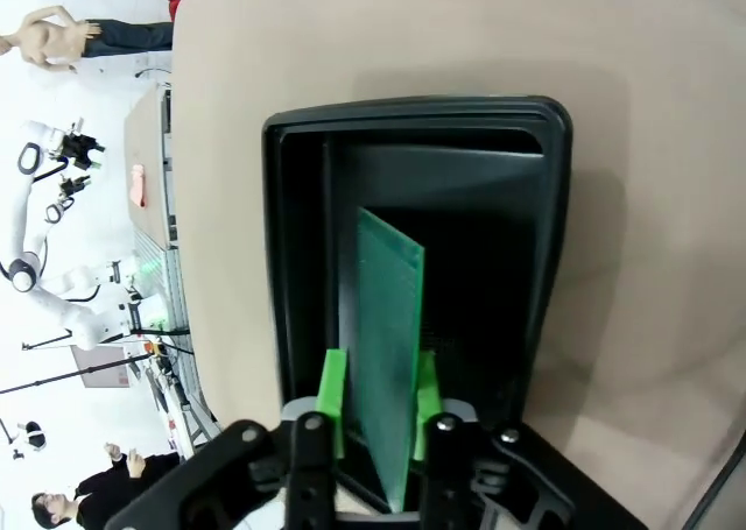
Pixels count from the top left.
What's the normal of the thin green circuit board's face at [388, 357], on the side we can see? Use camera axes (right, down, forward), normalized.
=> [-0.95, 0.02, -0.30]
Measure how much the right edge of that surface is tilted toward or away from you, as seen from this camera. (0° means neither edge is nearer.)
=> Toward by 71 degrees
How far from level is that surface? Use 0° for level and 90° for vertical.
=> 23 degrees
